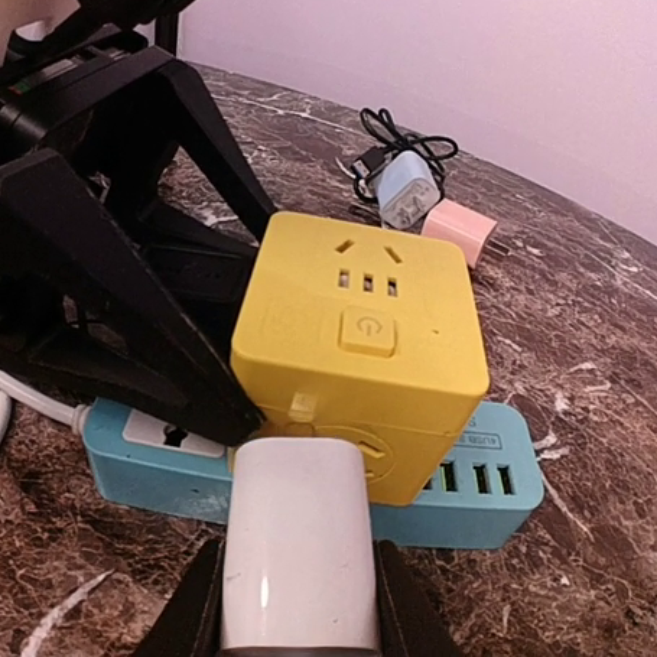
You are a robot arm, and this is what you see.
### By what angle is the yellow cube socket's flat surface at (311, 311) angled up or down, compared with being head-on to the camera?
Up by 46 degrees

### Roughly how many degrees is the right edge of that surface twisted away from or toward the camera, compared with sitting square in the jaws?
Away by 6 degrees

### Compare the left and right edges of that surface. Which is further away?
Right

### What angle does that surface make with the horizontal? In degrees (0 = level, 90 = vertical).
6 degrees

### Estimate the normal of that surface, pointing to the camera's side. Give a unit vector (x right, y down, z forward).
(0.14, -0.69, -0.71)

